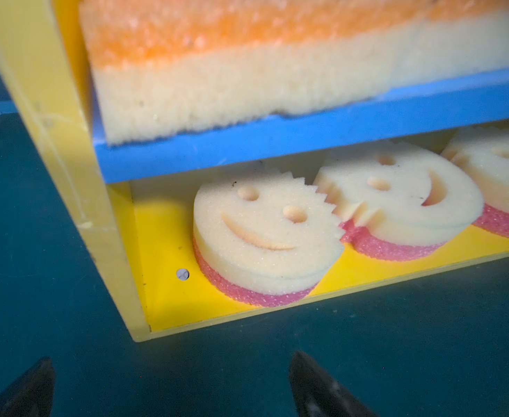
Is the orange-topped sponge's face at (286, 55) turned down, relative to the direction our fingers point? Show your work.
Normal (right, down, forward): (0.44, 0.58, -0.69)
Fingers: (-0.32, -0.37, 0.87)
Result: Yes.

